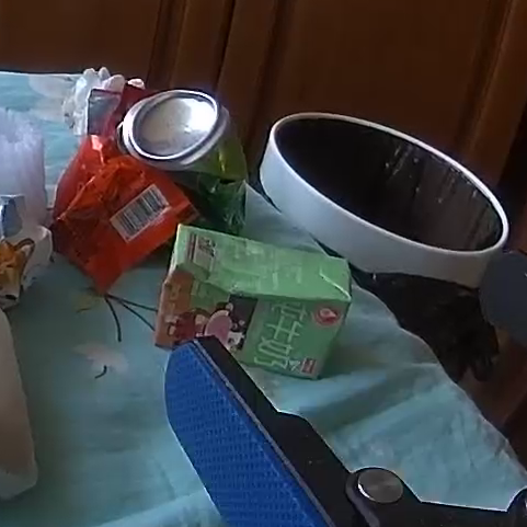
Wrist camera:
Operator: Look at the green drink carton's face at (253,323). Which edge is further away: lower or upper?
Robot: lower
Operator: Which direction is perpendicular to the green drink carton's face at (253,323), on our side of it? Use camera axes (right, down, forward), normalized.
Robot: x=-0.03, y=0.51, z=-0.86
